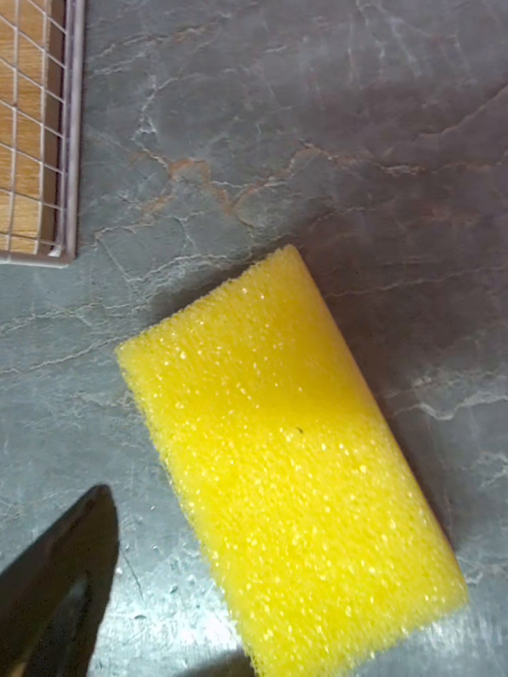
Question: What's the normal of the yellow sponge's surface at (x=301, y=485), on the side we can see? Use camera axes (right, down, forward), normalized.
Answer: x=-0.17, y=0.06, z=-0.98

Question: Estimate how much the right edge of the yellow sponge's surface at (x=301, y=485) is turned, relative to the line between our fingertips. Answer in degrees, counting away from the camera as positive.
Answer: -3

